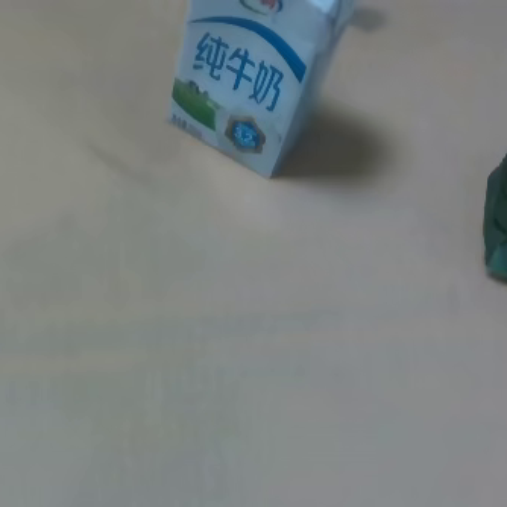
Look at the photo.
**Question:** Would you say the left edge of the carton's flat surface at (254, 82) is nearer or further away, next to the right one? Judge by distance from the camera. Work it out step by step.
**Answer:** Normal (right, down, forward): (-0.50, 0.64, -0.58)
Result: further away

